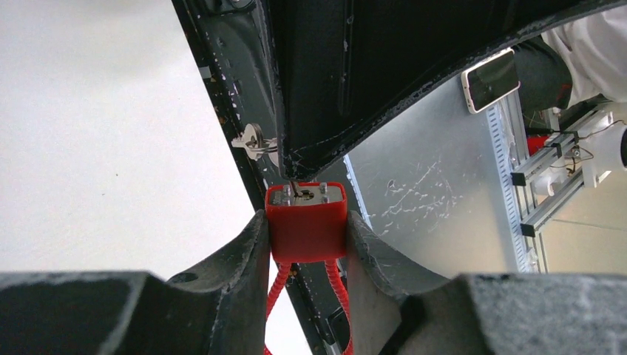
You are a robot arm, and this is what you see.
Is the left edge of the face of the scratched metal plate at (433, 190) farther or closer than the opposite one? closer
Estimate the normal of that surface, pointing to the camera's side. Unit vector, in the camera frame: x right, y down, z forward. (0.50, 0.05, -0.87)
